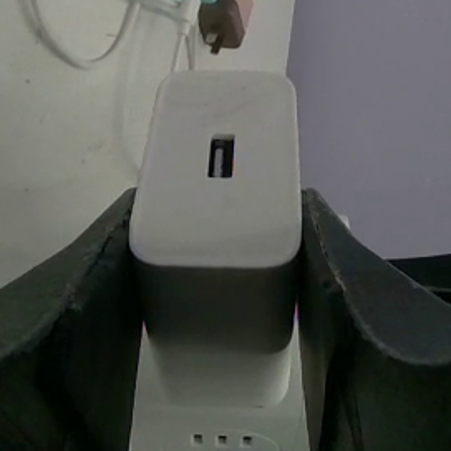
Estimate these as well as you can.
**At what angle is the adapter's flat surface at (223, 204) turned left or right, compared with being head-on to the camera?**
4 deg left.

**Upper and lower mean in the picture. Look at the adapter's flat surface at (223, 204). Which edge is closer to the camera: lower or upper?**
Lower.

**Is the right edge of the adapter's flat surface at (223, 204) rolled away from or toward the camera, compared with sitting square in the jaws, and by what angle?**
2 deg toward.

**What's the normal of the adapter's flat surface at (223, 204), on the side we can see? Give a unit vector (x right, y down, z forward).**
[-0.05, -0.56, -0.83]

